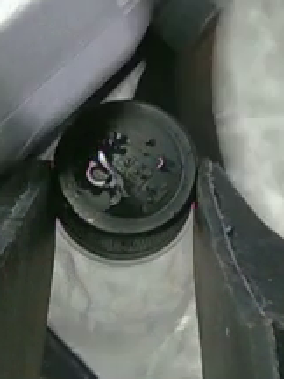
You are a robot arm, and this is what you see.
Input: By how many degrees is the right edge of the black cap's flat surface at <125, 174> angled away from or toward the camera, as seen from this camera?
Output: 2 degrees toward
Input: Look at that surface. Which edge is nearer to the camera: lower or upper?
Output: lower
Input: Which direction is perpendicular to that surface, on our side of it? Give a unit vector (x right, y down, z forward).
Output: x=-0.01, y=-0.26, z=-0.97
